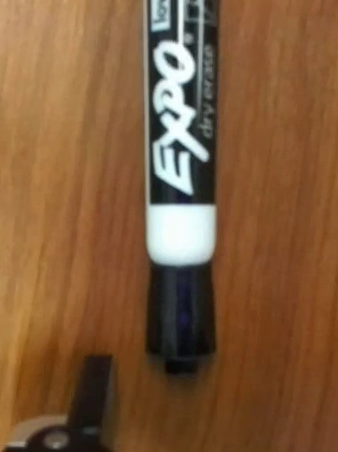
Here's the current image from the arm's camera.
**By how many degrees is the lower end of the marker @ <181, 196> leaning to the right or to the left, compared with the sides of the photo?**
left by 1 degree

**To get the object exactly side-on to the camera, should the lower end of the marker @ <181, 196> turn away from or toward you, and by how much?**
turn it toward me by 1 degree

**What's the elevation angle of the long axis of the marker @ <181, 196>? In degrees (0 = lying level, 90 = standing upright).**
1 degree

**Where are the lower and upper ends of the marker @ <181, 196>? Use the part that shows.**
<177, 372> and <184, 0>

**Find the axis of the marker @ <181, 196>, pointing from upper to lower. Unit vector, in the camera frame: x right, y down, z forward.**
(-0.02, 1.00, 0.06)

